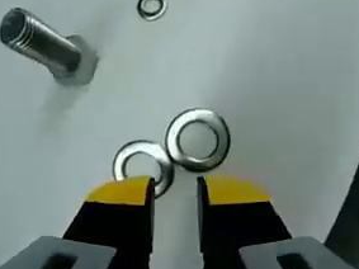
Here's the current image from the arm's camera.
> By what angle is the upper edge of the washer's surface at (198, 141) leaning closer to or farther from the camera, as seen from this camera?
closer to the camera by 3 degrees
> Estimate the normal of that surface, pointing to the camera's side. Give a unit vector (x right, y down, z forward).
(-0.09, 0.02, -1.00)
